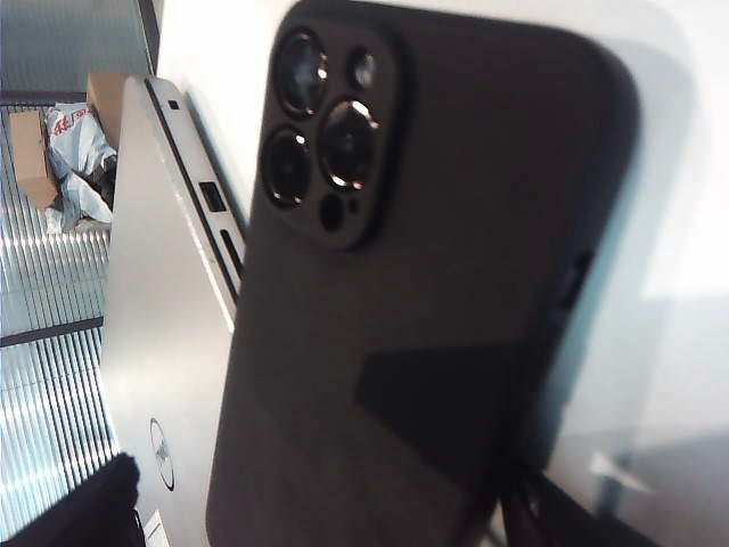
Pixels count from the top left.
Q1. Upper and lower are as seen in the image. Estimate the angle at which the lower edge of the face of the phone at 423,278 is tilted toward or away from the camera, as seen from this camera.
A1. away by 11°

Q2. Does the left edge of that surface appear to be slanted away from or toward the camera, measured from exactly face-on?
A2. away

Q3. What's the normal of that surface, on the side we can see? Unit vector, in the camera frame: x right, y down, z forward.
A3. x=-0.69, y=0.15, z=-0.70

